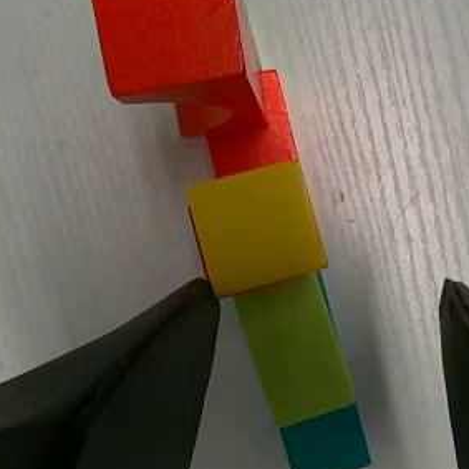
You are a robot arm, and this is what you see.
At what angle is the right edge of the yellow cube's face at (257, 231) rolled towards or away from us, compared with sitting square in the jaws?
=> Away by 3°.
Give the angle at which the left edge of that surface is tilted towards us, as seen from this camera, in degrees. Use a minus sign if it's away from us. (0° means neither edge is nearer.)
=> -6
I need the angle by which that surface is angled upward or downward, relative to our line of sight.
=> Up by 2°.
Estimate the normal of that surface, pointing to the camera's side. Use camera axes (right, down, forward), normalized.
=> [-0.14, -0.03, -0.99]
